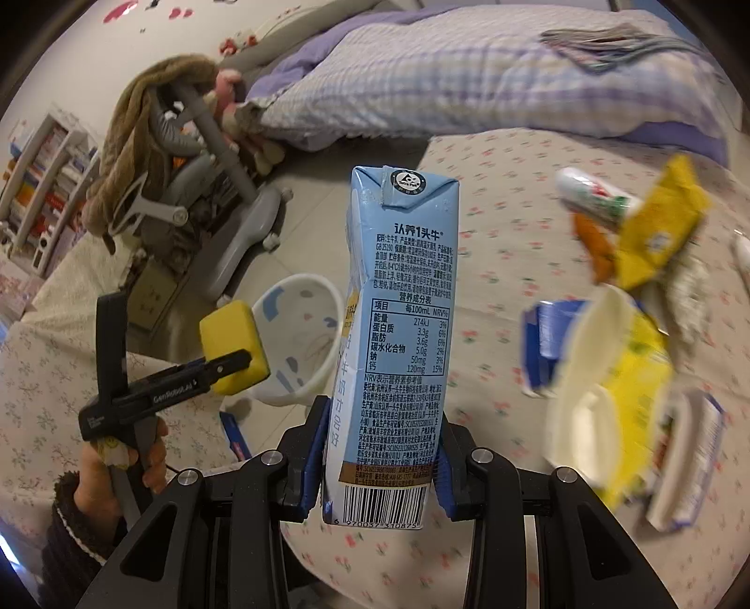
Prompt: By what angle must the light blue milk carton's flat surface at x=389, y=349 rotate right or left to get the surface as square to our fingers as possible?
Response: turn it left by 5 deg

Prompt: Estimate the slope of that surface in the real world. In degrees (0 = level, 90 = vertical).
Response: 43 deg

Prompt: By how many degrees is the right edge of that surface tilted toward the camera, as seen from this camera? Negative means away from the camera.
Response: -8

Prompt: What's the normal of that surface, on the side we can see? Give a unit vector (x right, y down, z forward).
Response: [0.09, -0.06, -0.99]

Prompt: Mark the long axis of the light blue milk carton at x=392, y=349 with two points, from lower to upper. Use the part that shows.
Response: x=368, y=529 and x=410, y=168

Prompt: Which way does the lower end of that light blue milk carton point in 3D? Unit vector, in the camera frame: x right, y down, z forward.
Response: [-0.11, 0.99, -0.08]

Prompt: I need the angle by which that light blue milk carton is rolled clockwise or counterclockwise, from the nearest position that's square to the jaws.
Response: clockwise by 7 deg

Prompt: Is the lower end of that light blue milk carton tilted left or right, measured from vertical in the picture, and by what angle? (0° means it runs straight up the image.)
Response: left by 7 deg

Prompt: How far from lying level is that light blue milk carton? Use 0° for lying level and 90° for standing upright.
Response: 21 deg

